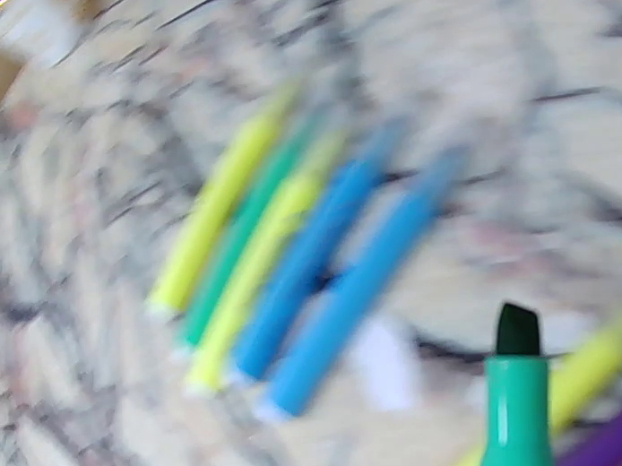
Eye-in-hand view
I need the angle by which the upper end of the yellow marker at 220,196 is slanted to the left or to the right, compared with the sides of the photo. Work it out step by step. Ends: upper 292,81; lower 158,315
Result: 30 degrees right
